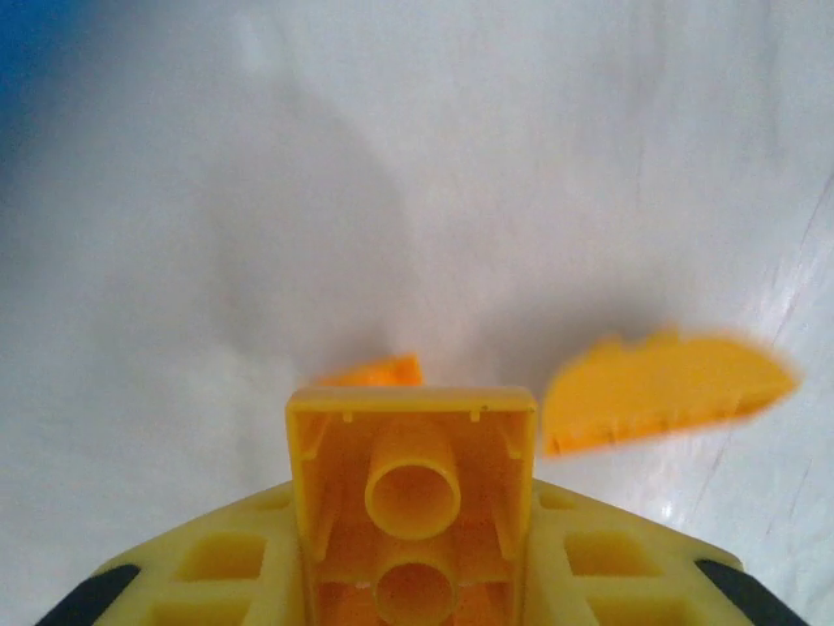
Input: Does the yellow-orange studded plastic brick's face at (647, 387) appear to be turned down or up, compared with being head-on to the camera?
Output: up
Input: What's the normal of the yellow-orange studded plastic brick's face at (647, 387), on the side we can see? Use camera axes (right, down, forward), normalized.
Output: [-0.18, -0.48, -0.86]
